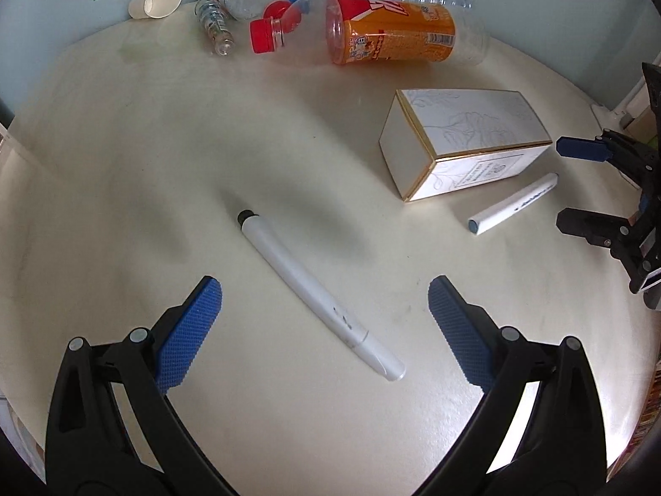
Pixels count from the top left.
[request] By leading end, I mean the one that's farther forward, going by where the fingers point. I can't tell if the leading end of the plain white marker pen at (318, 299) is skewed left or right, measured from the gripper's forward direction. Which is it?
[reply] left
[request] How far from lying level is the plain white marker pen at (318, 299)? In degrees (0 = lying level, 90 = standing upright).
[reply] 1 deg
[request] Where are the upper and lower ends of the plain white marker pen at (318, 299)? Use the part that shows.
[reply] (240, 213) and (401, 377)
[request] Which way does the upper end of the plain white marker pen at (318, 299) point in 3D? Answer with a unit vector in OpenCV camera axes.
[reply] x=-0.70, y=-0.70, z=0.13
